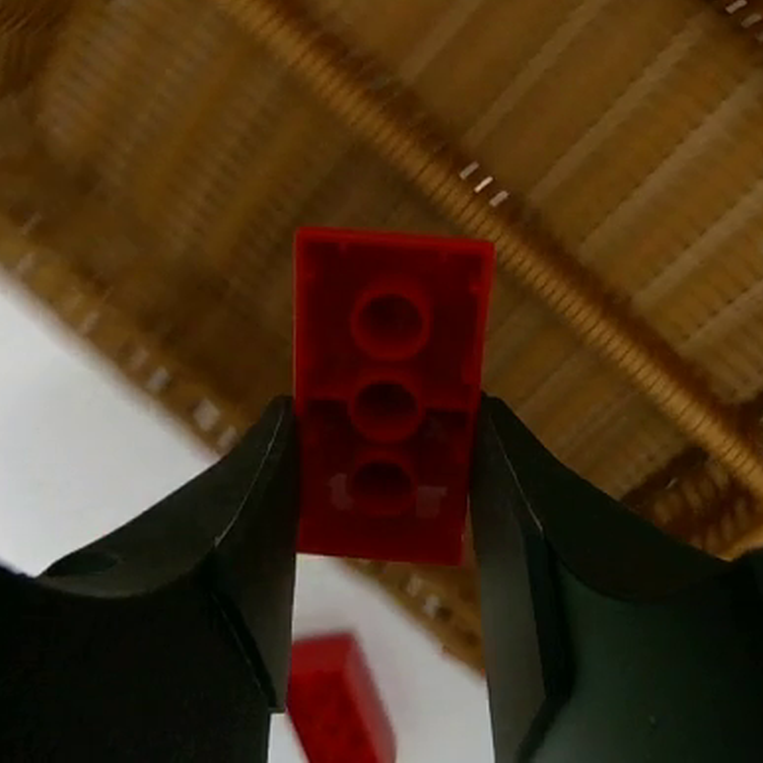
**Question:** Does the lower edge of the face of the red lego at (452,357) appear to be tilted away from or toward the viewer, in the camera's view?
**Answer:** Away.

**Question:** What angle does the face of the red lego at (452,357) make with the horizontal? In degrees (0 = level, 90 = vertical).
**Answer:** 6 degrees.

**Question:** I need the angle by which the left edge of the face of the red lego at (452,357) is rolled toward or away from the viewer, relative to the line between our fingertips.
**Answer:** 4 degrees away.

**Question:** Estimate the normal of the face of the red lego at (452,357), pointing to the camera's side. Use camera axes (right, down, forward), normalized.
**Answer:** (-0.08, 0.43, -0.90)

